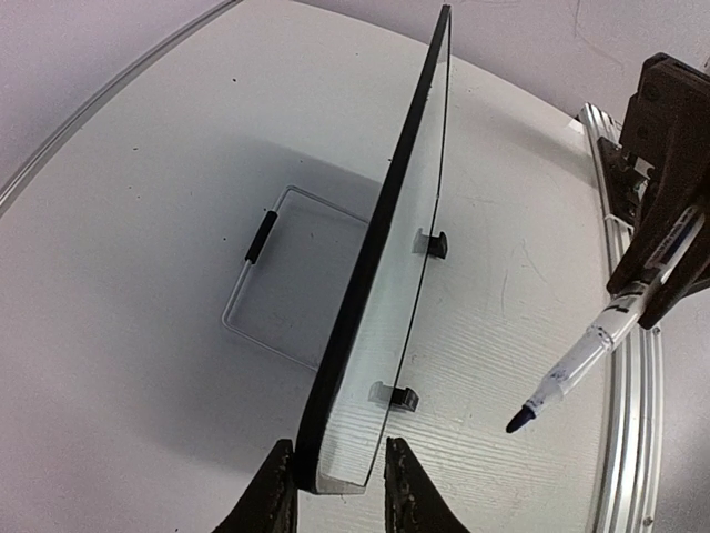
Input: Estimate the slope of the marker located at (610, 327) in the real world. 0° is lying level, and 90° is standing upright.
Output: 16°
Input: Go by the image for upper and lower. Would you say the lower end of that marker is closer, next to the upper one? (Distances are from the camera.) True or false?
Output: true
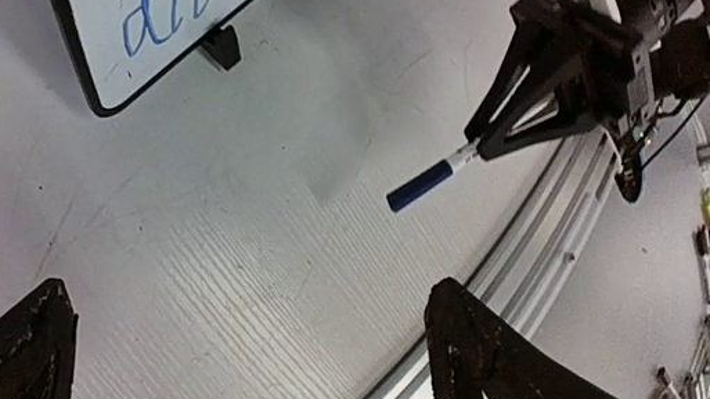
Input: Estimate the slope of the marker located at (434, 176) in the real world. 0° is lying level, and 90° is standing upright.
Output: 32°
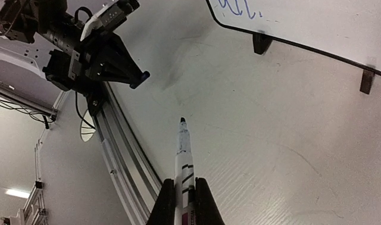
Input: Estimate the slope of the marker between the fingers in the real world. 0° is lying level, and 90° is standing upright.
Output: 25°
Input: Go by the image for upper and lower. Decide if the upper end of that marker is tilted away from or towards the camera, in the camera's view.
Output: away
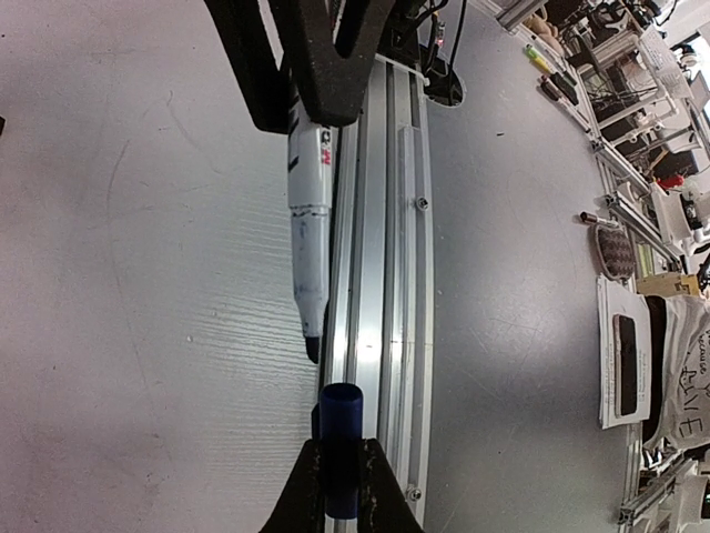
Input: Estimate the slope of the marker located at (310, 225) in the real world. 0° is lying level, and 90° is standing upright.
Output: 18°
